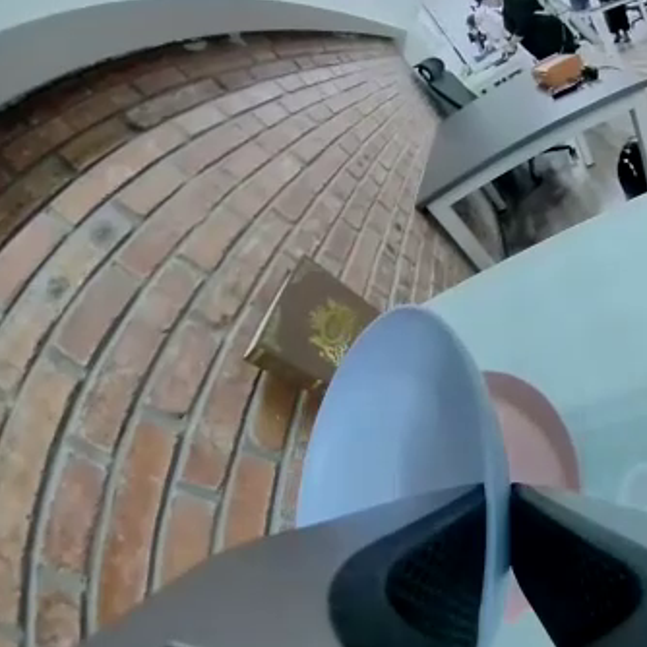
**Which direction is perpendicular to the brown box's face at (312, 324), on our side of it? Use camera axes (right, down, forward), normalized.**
[0.53, -0.38, -0.76]

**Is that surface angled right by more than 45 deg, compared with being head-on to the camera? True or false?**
False.

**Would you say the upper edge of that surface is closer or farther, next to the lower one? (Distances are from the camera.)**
Farther.

